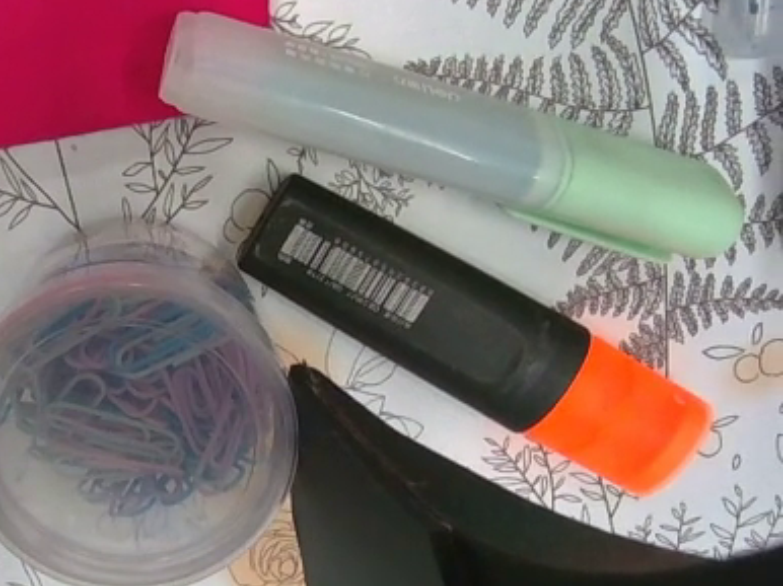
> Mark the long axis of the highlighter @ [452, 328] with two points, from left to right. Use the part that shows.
[258, 217] and [686, 462]
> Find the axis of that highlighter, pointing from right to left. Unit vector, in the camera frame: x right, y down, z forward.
(-0.82, -0.49, -0.30)
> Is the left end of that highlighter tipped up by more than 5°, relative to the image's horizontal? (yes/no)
yes
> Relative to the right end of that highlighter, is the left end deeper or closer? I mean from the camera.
closer
